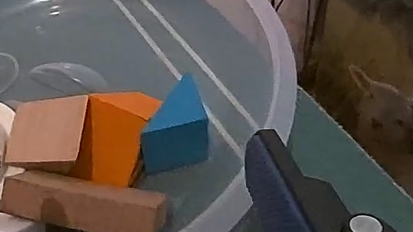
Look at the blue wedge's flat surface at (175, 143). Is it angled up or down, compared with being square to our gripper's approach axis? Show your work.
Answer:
Normal (right, down, forward): x=0.31, y=0.73, z=-0.60
Fingers: x=-0.17, y=-0.46, z=0.87
Result: Down.
